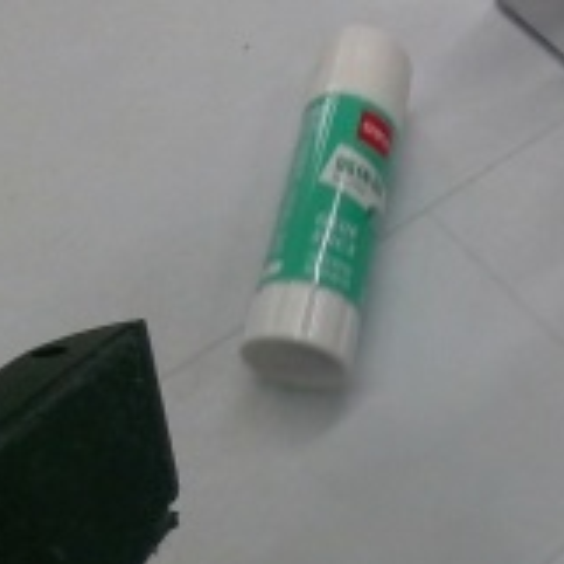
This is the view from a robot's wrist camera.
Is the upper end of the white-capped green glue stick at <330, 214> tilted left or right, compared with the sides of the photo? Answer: Right.
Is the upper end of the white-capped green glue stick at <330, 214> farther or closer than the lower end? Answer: Farther.
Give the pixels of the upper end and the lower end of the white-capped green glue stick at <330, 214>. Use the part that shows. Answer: <372, 29> and <292, 385>
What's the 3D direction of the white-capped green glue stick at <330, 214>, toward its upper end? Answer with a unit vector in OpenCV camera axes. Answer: x=0.22, y=-0.84, z=0.49
